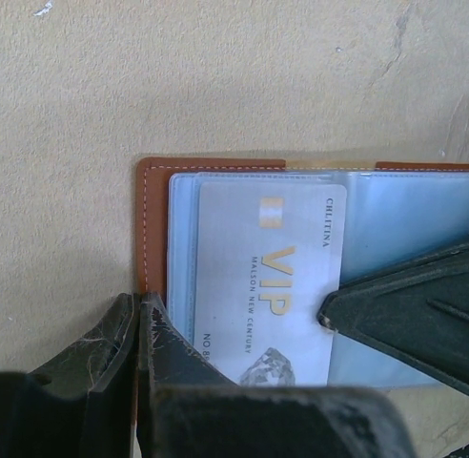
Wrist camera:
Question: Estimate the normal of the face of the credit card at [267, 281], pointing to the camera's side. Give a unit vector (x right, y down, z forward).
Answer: [0.31, 0.15, -0.94]

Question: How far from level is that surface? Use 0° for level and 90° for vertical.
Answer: 12°.

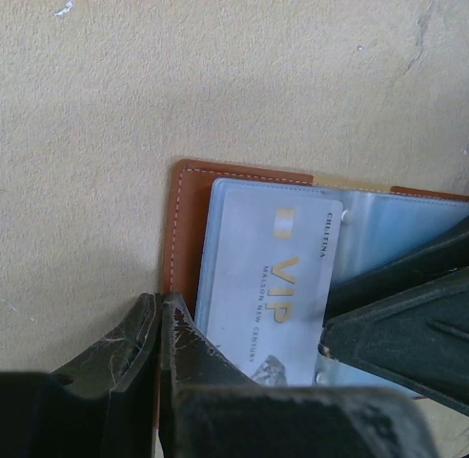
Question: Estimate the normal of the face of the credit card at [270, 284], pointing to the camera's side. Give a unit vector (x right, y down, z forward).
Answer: [0.42, 0.17, -0.89]

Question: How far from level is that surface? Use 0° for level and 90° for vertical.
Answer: 3°.

